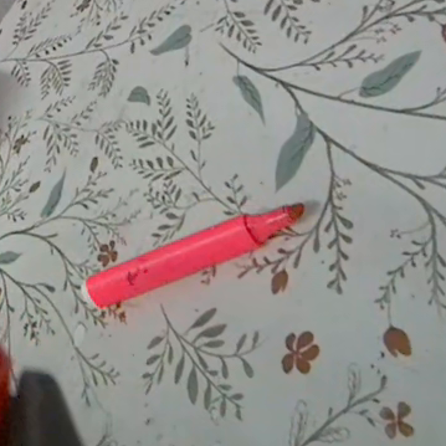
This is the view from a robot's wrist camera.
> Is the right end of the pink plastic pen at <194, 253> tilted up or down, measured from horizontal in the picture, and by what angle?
Up by 22°.
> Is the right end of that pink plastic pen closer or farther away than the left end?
Closer.
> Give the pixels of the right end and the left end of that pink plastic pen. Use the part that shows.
<306, 209> and <87, 296>
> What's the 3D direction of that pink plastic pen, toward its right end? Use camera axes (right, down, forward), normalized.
(0.84, -0.36, -0.40)
